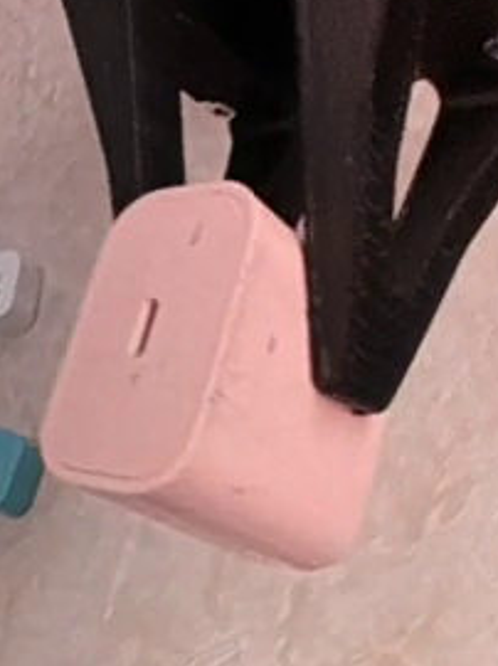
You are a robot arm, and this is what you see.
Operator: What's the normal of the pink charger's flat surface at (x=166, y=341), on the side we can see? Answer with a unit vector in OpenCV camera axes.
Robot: (-0.48, -0.32, -0.82)
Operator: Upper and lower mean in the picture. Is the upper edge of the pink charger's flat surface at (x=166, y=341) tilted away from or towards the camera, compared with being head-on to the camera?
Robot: Away from the camera.
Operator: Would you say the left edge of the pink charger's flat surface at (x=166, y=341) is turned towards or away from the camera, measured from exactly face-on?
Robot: Away from the camera.
